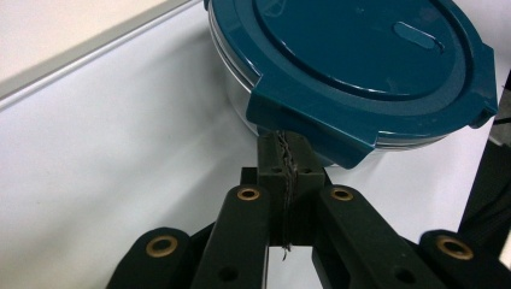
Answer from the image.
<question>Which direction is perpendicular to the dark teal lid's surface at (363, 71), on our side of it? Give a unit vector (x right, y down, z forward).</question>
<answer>[0.16, -0.43, -0.89]</answer>
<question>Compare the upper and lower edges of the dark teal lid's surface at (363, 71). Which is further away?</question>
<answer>the upper edge</answer>
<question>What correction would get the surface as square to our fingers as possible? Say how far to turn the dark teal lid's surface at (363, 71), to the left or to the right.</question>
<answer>turn it 13 degrees to the left</answer>
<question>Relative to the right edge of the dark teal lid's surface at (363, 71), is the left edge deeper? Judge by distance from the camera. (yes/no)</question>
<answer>no</answer>
